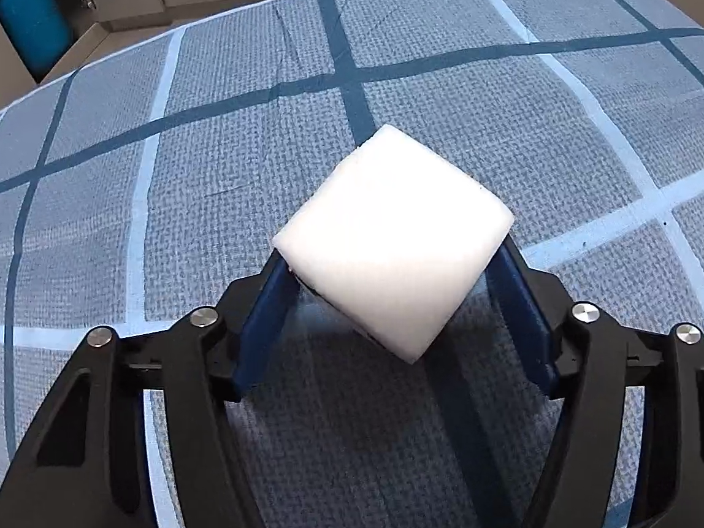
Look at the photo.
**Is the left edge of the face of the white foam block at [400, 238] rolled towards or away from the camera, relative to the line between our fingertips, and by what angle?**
2 deg towards

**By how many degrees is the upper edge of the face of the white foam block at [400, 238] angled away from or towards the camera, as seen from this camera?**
23 deg away

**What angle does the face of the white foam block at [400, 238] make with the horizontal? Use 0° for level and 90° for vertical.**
7 deg

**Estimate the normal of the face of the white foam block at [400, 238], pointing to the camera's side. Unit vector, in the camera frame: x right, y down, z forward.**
(-0.03, -0.32, -0.95)

